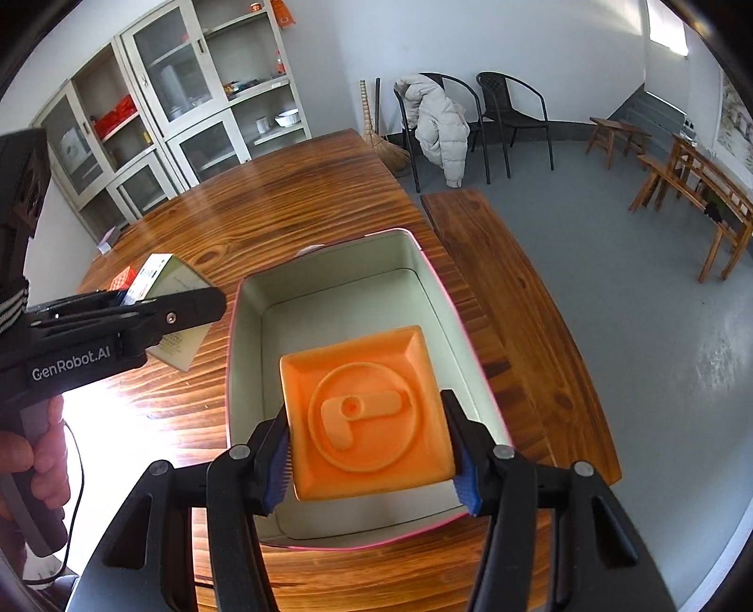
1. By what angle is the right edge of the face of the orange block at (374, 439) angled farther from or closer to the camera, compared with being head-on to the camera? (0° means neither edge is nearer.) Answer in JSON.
{"direction": "closer", "degrees": 7}
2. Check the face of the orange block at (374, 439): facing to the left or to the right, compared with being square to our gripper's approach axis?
Left
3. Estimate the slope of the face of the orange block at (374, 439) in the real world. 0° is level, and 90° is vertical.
11 degrees
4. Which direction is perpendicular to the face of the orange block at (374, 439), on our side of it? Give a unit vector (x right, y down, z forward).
(-0.12, -0.47, -0.88)
